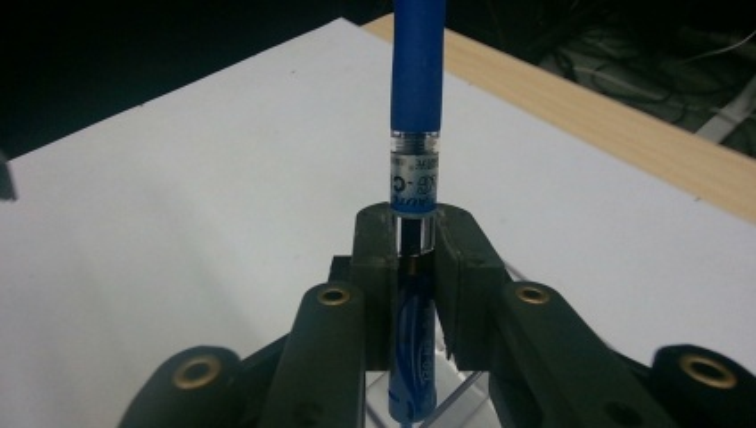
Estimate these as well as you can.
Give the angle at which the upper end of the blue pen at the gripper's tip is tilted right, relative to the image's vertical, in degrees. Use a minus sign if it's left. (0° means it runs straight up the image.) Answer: 0
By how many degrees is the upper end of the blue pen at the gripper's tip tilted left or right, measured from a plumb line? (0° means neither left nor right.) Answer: left by 2 degrees
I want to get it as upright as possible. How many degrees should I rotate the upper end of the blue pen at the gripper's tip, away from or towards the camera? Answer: turn it towards the camera by 39 degrees
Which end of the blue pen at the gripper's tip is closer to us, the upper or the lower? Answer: upper
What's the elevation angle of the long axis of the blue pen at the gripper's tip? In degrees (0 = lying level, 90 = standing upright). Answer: 51 degrees
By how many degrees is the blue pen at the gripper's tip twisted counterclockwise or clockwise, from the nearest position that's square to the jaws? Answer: counterclockwise by 1 degree
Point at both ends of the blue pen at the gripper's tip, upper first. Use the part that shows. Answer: (416, 0) and (415, 425)
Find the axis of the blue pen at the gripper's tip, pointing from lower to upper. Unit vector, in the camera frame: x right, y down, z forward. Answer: (-0.02, -0.98, -0.20)
